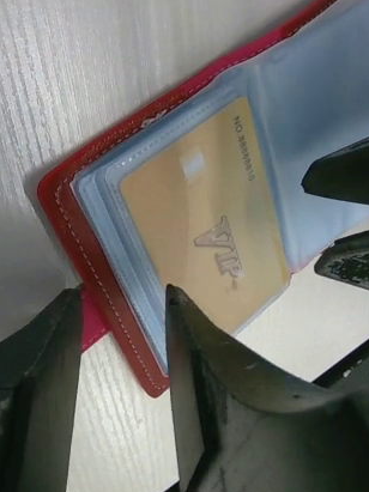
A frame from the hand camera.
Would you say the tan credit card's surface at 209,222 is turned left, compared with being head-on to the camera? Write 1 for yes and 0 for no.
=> 0
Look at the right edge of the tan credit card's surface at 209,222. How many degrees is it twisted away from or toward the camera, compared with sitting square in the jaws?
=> Away by 32°.
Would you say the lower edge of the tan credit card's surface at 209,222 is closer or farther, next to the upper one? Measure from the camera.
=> Farther.
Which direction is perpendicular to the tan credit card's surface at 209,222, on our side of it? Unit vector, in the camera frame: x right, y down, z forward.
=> [0.62, 0.31, -0.72]
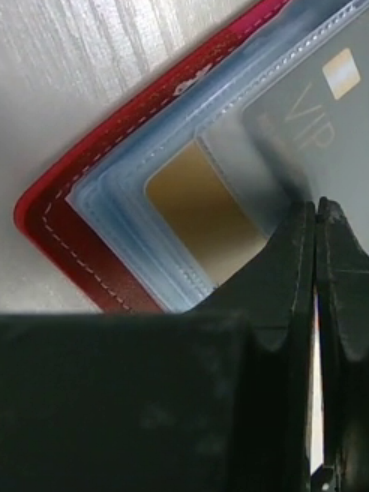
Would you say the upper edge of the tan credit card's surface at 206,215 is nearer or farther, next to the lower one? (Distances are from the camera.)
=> Nearer.
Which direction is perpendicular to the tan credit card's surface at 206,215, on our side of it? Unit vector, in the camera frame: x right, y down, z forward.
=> [0.45, 0.49, -0.75]
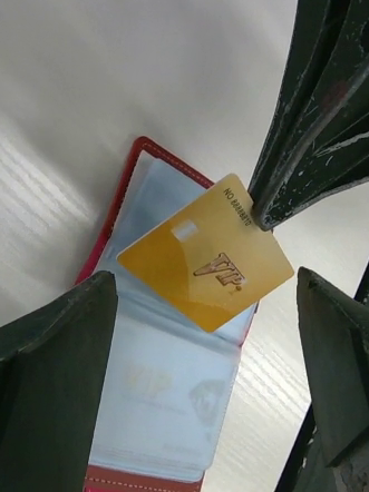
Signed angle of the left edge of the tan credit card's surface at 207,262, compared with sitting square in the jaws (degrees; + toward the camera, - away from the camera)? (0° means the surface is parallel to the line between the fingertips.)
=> 22
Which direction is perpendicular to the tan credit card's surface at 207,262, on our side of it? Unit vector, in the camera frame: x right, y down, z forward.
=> [0.34, 0.60, -0.72]
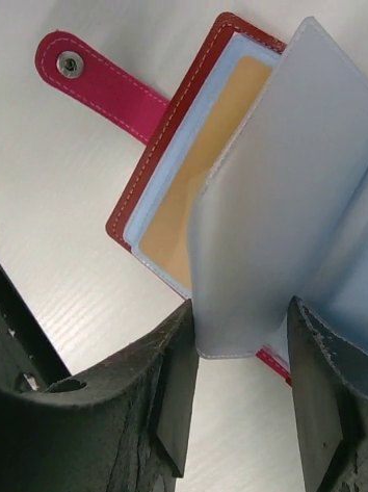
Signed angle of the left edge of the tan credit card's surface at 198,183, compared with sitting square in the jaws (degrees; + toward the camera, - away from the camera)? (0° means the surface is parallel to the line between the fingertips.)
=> -26
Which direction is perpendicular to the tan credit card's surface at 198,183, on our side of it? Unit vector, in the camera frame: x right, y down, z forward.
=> [-0.57, -0.04, -0.82]
